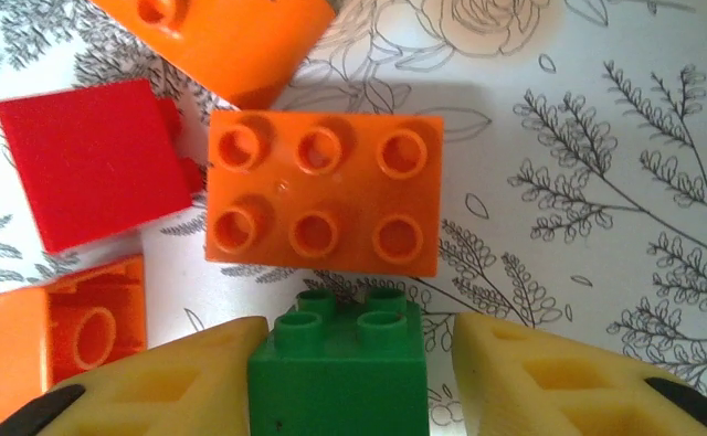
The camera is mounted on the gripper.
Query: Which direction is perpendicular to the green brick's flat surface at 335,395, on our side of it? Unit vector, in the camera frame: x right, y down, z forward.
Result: [-0.09, 0.10, -0.99]
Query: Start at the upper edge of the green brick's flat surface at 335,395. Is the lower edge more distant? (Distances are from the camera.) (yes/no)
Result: yes
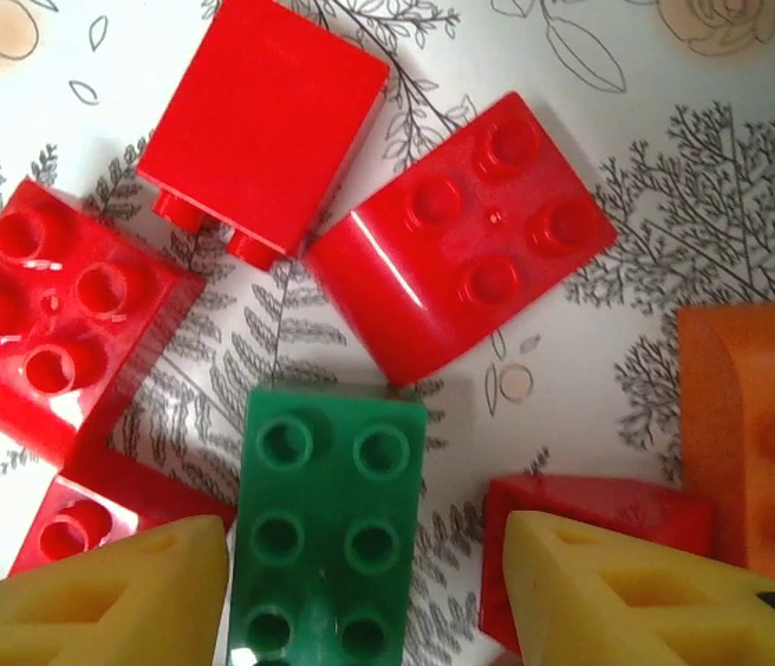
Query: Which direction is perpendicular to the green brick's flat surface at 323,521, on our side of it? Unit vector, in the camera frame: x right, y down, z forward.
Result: [0.05, 0.06, -1.00]
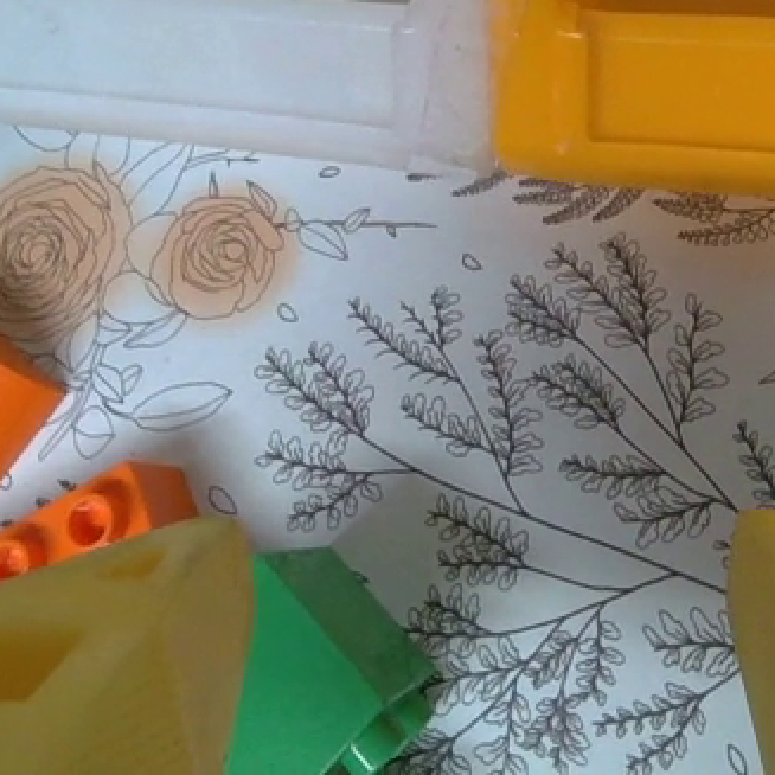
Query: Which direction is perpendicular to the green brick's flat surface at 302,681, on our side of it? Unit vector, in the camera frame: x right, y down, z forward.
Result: [-0.27, -0.15, -0.95]
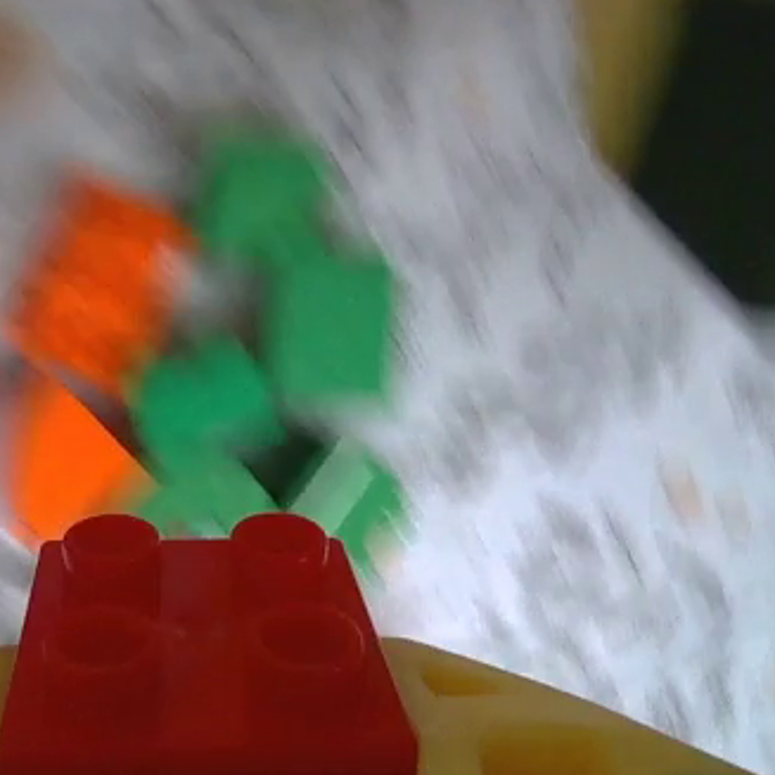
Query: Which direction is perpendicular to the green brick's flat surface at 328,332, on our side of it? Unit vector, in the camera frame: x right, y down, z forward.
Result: [0.38, 0.00, -0.93]
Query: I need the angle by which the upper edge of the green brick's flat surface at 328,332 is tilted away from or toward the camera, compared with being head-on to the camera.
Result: 3° away from the camera
